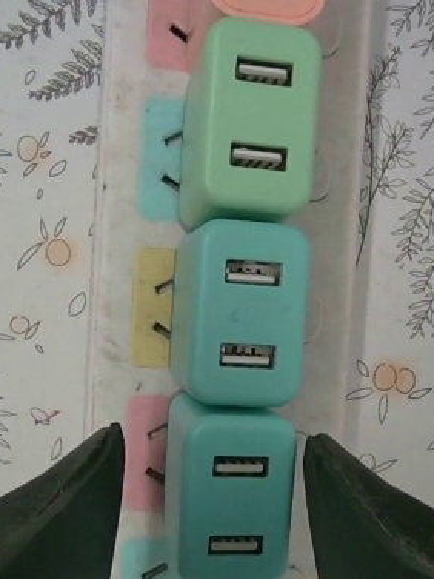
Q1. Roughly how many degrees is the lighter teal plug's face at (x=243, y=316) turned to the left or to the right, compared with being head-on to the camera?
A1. To the right by 11 degrees

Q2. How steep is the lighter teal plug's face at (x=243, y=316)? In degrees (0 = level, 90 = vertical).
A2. 1 degree

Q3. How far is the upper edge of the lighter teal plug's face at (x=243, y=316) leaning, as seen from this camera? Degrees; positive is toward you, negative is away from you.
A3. 0

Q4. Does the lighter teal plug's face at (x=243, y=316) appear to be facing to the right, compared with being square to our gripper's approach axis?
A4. Yes

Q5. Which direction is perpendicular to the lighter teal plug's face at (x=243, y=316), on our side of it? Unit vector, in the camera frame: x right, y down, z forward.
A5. x=0.15, y=-0.04, z=-0.99

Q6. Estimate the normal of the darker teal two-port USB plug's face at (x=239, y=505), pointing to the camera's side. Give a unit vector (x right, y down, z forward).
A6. x=0.15, y=-0.03, z=-0.99

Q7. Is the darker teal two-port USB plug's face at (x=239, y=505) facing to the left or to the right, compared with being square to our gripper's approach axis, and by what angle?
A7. To the right by 13 degrees

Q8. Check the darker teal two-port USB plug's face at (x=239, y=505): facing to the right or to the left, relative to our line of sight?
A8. To the right

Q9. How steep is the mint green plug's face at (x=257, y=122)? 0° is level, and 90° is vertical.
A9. 1 degree

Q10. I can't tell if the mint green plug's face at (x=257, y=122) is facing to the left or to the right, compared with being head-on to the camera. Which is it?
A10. To the right

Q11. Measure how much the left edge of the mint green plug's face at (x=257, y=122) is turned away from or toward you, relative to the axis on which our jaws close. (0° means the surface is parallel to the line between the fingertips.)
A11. Toward me by 9 degrees

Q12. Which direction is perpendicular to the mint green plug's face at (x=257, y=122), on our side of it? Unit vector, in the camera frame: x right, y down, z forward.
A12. x=0.15, y=-0.07, z=-0.99

